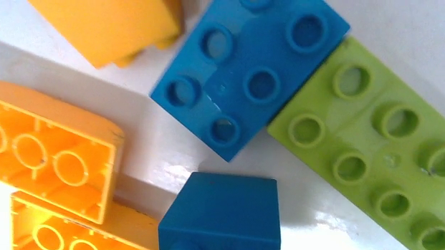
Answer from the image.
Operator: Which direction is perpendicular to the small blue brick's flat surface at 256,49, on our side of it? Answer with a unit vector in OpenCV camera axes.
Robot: x=-0.15, y=0.19, z=-0.97
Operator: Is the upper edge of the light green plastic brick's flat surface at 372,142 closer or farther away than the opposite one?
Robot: Closer
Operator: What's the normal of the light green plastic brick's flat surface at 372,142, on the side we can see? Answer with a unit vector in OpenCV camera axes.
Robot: x=-0.17, y=0.15, z=-0.97
